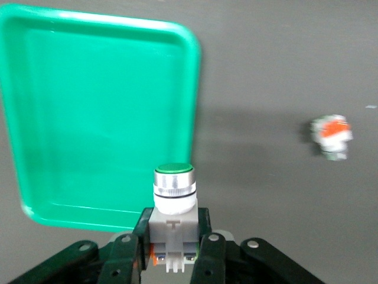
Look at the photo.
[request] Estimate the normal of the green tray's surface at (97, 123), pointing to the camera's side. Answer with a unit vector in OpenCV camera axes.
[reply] x=-0.02, y=0.34, z=-0.94
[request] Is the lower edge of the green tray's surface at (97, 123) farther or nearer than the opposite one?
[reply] Farther.
